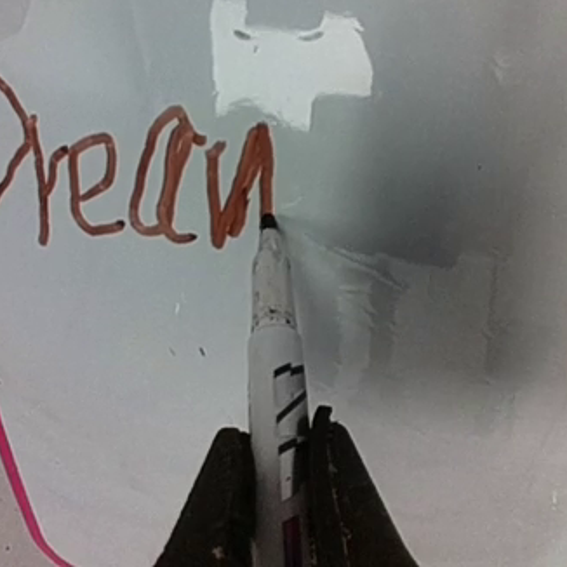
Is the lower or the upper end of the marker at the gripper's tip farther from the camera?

Upper.

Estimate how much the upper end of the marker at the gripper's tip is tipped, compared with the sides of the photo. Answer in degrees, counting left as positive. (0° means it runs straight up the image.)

2

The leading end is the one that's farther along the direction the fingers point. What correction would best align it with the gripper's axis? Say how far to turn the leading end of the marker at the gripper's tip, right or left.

Turn it 1° right.

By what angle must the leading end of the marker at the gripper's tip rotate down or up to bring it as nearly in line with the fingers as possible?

Turn it 1° down.

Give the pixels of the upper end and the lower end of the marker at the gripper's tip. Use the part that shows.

[270, 214] and [281, 566]

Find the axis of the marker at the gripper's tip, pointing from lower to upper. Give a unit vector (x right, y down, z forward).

[-0.03, -0.64, 0.77]

